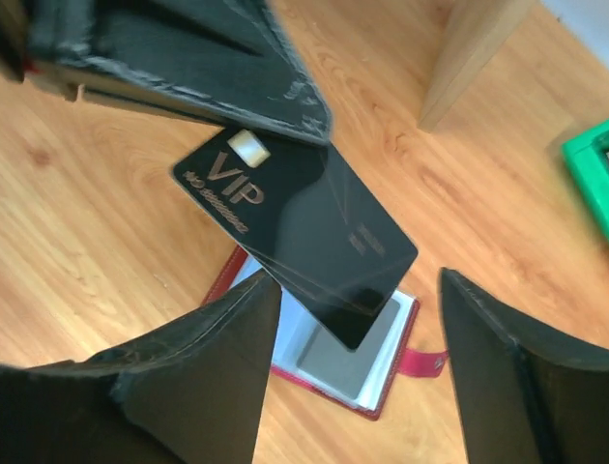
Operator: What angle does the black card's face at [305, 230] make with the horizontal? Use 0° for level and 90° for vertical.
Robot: 13 degrees
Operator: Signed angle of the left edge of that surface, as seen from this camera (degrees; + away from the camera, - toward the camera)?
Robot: -20
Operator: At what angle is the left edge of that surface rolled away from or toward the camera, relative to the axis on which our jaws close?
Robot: toward the camera by 28 degrees
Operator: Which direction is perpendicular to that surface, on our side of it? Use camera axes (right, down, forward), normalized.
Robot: (0.33, -0.17, -0.93)
